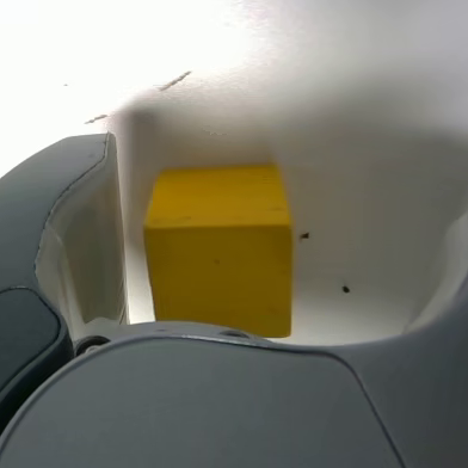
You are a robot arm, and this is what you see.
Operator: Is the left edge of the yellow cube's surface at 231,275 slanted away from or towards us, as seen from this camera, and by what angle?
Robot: towards by 6 degrees
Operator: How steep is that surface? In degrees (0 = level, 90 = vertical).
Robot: 7 degrees
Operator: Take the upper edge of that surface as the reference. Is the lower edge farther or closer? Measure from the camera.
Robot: farther
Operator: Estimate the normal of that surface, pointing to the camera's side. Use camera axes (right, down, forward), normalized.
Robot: [0.11, 0.48, -0.87]
